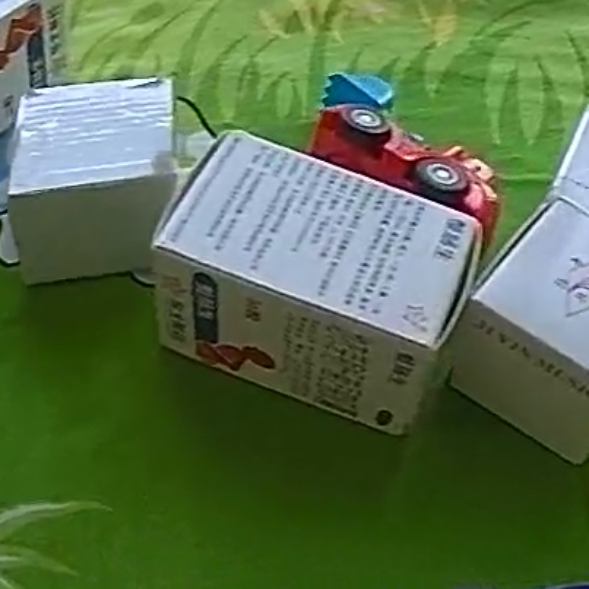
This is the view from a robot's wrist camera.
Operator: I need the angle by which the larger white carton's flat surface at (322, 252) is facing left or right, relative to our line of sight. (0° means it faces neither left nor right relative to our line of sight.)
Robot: 6° right
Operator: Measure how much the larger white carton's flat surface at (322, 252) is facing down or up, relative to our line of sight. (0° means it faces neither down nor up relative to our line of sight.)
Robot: 37° up
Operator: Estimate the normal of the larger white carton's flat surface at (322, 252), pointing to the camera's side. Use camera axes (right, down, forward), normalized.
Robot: x=0.05, y=-0.56, z=-0.82
